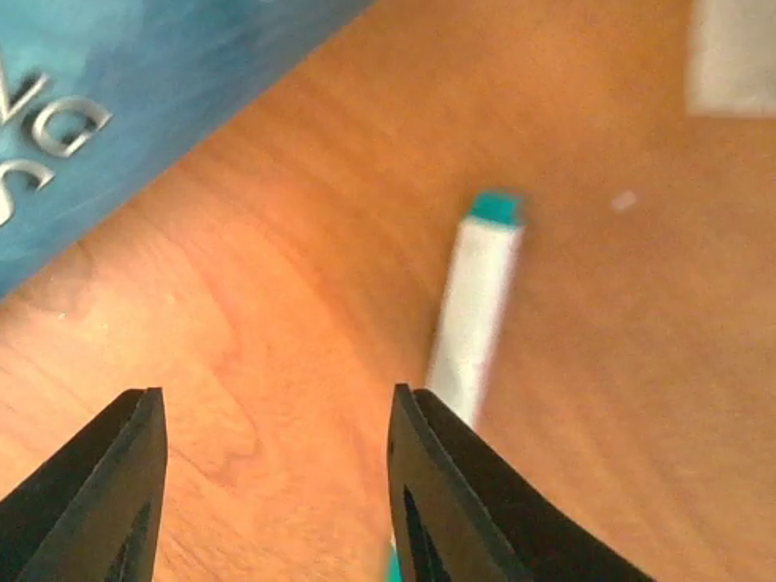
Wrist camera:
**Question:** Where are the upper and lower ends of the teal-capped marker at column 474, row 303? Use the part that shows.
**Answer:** column 500, row 191 and column 447, row 419

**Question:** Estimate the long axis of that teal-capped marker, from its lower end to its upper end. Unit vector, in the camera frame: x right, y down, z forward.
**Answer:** (0.20, -0.94, -0.26)

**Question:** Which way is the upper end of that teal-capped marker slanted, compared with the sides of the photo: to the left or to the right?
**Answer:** to the right

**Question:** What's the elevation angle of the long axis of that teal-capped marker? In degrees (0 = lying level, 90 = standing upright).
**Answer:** 3 degrees

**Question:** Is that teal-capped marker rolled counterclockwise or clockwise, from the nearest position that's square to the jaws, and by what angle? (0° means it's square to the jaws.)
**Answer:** 10 degrees clockwise

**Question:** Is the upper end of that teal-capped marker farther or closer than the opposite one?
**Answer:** closer

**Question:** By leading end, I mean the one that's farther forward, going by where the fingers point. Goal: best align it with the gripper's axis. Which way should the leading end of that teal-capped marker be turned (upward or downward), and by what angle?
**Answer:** turn it 74 degrees downward

